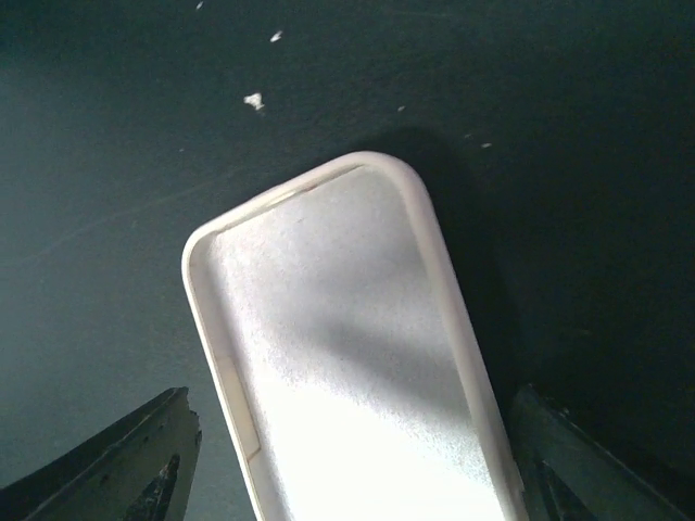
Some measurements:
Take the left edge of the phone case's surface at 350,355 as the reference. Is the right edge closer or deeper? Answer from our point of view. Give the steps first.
Normal (right, down, forward): [-0.48, 0.10, -0.87]
Result: Closer
